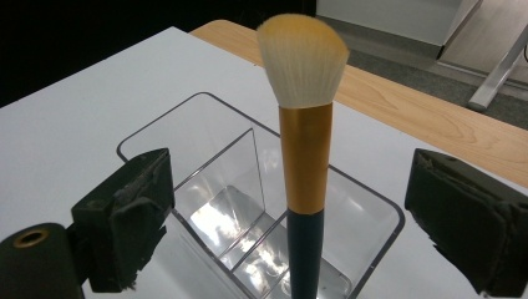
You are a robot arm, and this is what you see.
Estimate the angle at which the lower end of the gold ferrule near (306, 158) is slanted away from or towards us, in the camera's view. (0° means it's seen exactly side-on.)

21 degrees away

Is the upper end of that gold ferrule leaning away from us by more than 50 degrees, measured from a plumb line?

No

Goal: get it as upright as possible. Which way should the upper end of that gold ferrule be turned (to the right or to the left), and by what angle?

Turn it 4 degrees right

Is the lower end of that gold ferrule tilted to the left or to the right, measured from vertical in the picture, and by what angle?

1 degree left

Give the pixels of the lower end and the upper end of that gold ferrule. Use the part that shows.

(306, 213) and (307, 104)

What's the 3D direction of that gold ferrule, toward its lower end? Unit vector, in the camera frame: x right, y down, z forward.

(0.04, 0.95, 0.31)

